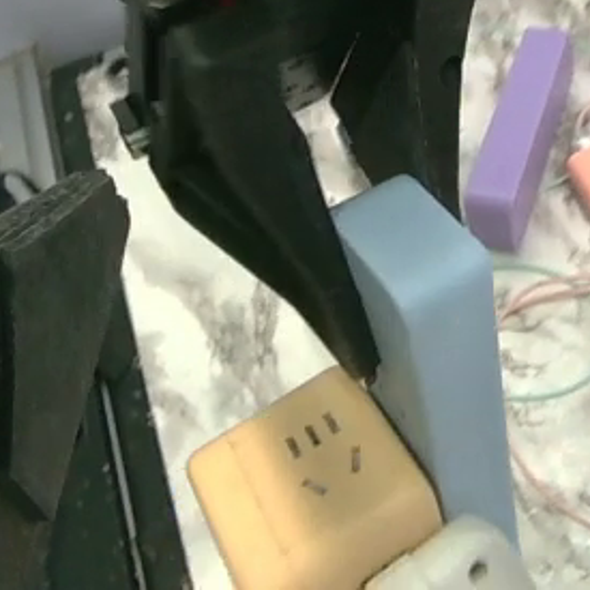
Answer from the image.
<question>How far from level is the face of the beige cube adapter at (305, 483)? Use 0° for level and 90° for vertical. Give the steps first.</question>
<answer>Normal (right, down, forward): x=-0.24, y=-0.58, z=-0.78
Up: x=-0.28, y=-0.48, z=-0.83
Result: 7 degrees.</answer>
